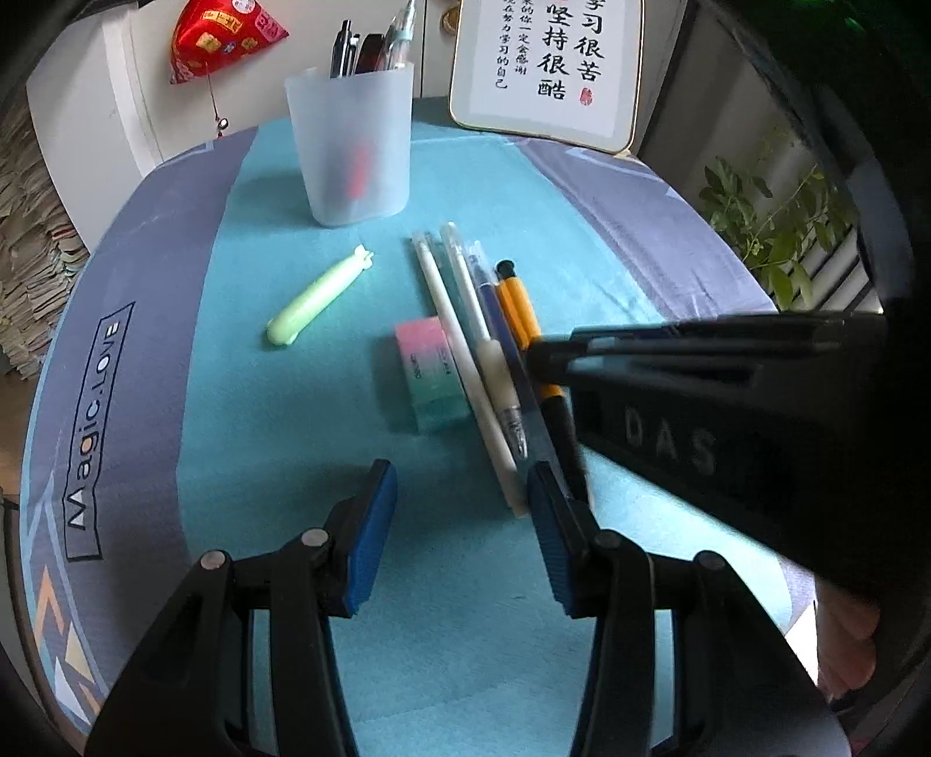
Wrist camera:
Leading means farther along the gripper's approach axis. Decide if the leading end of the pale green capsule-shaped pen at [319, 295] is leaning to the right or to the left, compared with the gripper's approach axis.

To the right

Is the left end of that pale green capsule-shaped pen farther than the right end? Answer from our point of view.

No

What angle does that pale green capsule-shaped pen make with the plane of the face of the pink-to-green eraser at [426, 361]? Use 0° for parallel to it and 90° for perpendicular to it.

1°

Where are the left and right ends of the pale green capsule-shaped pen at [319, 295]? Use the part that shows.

[269, 342] and [371, 250]

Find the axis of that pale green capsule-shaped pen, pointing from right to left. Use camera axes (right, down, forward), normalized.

(-0.50, 0.71, -0.49)

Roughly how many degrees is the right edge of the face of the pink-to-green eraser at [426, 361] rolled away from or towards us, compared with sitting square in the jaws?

2° away from us

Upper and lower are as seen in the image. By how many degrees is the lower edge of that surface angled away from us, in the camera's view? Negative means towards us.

-35

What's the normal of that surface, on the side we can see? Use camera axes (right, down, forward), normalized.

(0.04, -0.53, -0.85)

